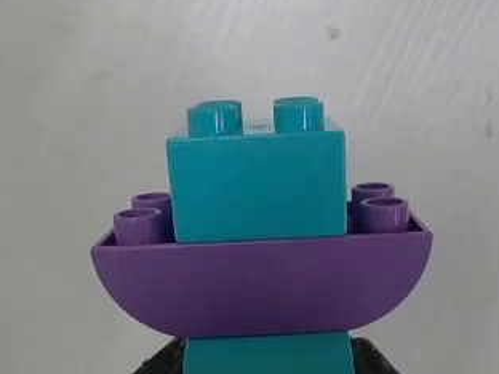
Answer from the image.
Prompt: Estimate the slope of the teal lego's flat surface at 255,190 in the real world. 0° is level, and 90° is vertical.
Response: 5°.

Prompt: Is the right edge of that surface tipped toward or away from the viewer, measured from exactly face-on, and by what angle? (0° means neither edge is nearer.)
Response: Toward by 2°.

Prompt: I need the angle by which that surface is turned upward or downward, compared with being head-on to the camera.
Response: Down by 9°.

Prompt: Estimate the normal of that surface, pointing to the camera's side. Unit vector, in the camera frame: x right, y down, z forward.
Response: (-0.04, 0.15, -0.99)

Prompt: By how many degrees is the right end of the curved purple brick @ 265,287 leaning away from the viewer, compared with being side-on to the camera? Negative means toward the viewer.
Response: -2

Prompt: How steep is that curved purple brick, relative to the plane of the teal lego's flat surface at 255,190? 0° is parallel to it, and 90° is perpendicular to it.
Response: 0°.

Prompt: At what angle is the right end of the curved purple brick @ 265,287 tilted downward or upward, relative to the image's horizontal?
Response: Up by 2°.

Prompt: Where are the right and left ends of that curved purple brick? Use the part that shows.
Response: 433,280 and 93,295

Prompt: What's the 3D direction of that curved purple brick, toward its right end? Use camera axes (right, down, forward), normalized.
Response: (1.00, -0.05, -0.05)

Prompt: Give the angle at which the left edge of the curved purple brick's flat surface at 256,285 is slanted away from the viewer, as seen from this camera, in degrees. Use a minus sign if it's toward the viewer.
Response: 2

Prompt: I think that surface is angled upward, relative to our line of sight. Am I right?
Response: Nope.

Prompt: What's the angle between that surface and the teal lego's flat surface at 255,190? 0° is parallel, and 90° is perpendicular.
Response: 8°.

